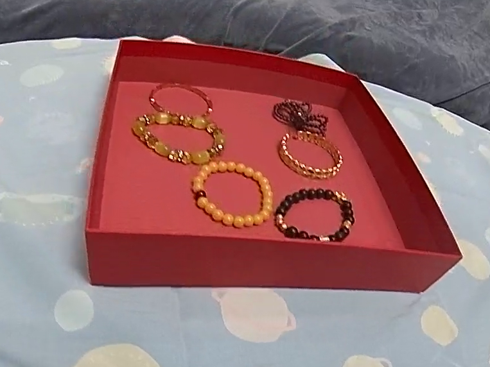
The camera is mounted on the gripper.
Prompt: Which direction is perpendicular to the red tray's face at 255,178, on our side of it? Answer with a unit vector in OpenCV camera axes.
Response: (0.25, -0.71, -0.66)

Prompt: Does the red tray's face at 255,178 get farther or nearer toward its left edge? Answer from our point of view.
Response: Nearer

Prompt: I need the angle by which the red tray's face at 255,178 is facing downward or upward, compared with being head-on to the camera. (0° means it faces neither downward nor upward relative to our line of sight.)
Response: Up by 48°

